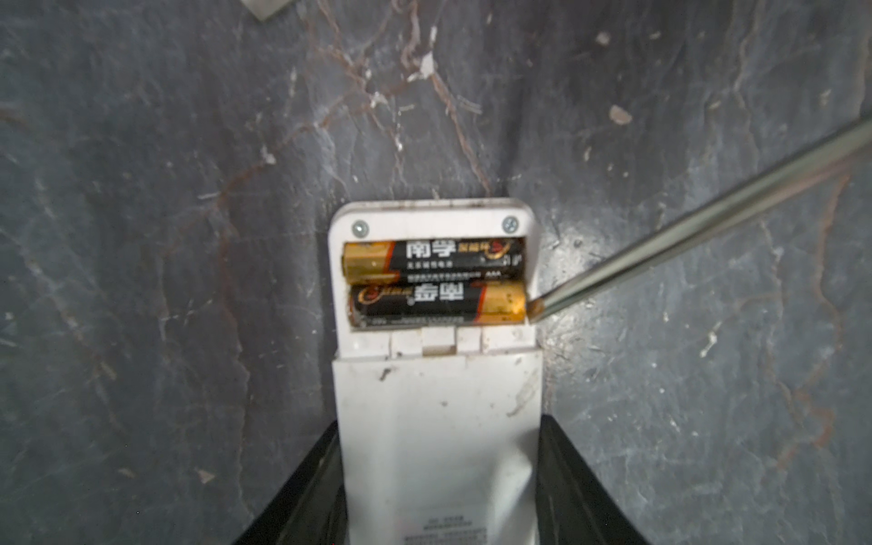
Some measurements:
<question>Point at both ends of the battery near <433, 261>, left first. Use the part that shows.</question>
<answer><342, 264> and <524, 258></answer>
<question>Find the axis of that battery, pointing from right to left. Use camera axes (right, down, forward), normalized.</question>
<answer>(-1.00, 0.03, -0.07)</answer>
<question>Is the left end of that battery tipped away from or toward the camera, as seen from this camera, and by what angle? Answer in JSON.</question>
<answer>{"direction": "toward", "degrees": 4}</answer>
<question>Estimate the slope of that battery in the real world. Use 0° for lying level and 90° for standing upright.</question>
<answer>2 degrees</answer>
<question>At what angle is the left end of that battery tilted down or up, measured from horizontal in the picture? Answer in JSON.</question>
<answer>{"direction": "down", "degrees": 2}</answer>
